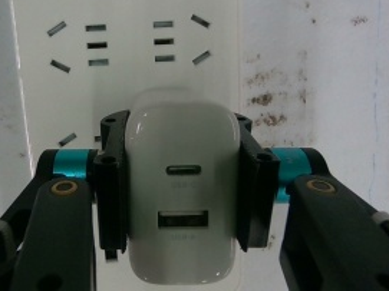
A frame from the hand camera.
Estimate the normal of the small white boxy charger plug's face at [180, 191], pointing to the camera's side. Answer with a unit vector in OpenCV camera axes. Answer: [0.18, 0.25, -0.95]
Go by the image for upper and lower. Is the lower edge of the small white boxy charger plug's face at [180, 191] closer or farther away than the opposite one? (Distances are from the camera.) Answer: Farther away
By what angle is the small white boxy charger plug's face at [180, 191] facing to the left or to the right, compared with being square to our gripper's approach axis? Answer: 1 deg to the right
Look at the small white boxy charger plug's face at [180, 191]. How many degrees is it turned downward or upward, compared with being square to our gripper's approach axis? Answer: 9 deg upward
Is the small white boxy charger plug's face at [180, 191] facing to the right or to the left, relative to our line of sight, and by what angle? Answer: 8 deg to the right
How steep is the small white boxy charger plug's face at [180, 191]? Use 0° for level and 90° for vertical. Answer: 3 deg
